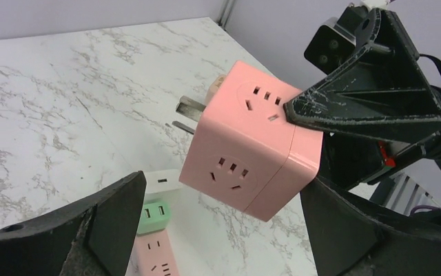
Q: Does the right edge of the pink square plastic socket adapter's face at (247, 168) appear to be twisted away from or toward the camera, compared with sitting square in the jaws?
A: Toward
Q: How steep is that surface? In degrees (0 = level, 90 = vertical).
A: 89 deg
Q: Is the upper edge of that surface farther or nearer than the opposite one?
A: Nearer
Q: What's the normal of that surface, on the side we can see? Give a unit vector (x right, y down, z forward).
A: (-0.32, 0.62, -0.72)
